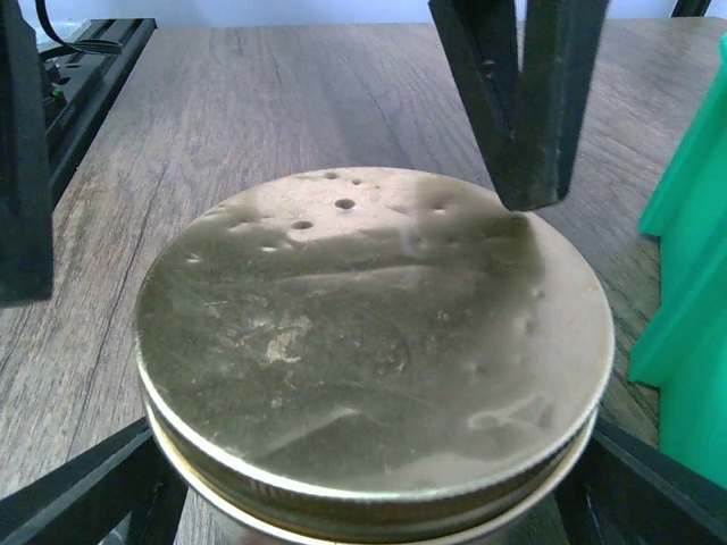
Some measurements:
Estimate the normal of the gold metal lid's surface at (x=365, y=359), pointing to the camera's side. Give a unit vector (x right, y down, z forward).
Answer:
[0.02, -0.75, -0.66]
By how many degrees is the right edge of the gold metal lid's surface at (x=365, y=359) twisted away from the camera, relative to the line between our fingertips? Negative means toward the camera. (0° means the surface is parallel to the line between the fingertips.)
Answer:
1
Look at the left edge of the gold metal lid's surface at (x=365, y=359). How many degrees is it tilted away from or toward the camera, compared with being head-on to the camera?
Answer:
2° toward
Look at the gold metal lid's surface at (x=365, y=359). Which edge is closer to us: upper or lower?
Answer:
lower
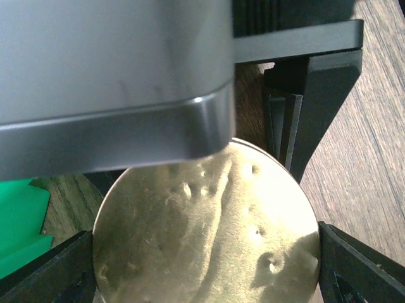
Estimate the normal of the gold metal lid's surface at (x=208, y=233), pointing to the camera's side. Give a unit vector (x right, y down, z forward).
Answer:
[-0.04, -0.03, -1.00]
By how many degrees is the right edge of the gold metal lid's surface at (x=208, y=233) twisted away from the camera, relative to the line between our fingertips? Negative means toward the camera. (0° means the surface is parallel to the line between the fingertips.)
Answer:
-1
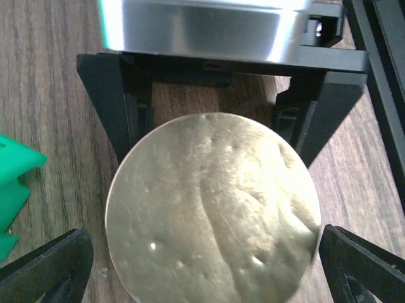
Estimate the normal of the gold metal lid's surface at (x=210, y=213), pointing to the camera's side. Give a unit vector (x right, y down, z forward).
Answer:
[0.04, -0.20, -0.98]
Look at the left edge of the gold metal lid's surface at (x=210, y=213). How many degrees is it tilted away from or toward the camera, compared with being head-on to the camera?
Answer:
4° toward
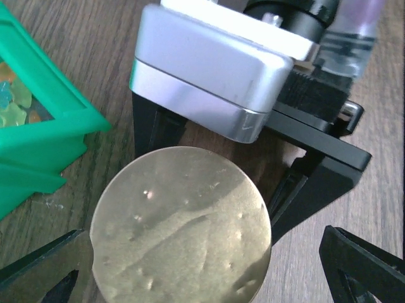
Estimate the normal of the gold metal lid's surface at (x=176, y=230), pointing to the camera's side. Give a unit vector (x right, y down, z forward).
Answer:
[-0.01, -0.31, -0.95]
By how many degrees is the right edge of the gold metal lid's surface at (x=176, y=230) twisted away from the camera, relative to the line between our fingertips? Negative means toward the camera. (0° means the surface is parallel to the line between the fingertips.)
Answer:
1
